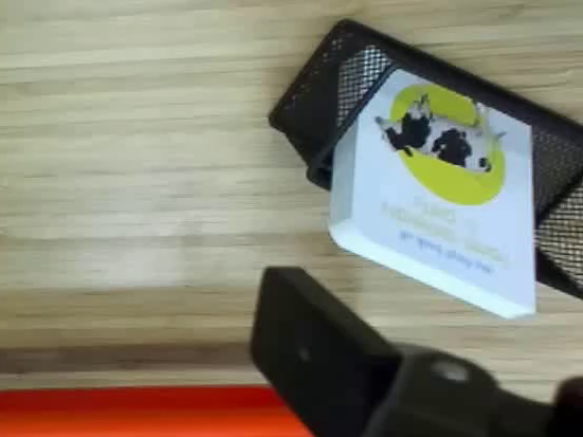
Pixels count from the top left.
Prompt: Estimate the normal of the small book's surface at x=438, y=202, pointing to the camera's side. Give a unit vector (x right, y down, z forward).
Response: x=0.62, y=-0.34, z=-0.70

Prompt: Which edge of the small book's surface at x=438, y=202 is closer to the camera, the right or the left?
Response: left

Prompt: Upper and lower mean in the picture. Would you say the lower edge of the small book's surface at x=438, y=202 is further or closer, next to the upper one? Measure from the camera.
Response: closer

